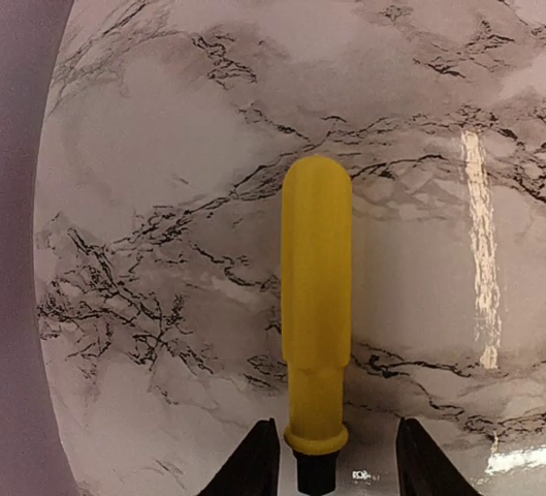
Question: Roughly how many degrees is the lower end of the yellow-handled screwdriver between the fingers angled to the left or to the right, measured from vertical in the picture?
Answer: 0°

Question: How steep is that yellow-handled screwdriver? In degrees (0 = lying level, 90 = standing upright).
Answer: 1°

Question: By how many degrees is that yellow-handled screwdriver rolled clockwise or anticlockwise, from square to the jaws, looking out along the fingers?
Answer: clockwise by 2°

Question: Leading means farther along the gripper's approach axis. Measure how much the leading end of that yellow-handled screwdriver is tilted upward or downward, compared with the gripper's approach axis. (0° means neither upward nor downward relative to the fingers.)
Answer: up by 66°

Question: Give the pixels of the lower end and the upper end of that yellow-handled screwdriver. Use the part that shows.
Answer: (316,495) and (318,156)

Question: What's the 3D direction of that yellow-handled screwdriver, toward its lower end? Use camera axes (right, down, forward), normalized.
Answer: [-0.01, 1.00, -0.03]

